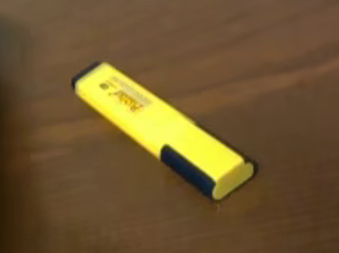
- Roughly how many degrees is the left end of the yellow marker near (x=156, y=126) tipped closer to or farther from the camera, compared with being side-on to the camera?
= Farther by 42 degrees.
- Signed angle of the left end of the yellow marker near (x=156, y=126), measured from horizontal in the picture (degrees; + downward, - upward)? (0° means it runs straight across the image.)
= -37
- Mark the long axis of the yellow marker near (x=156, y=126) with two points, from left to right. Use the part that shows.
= (x=80, y=69) and (x=239, y=189)
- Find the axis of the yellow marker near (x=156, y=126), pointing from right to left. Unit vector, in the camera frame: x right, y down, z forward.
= x=-0.60, y=-0.48, z=0.64
